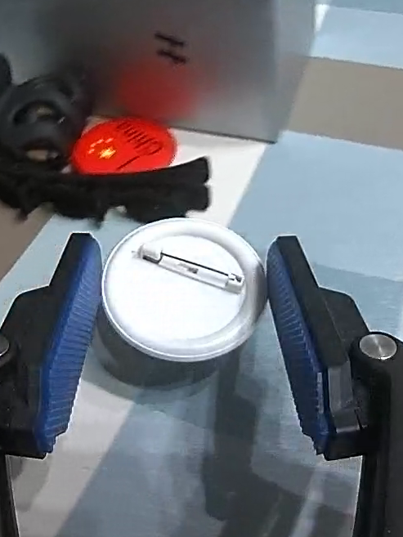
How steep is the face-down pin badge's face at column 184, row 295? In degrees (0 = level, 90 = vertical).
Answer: 12°
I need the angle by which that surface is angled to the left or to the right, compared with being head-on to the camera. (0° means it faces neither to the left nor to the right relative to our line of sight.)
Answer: 1° to the right
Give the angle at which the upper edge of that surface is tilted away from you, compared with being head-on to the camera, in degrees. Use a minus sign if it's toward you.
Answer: 24
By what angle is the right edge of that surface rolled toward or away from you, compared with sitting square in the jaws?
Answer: 1° away from me
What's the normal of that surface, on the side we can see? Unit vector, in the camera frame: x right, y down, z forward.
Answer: x=0.04, y=-0.45, z=-0.89
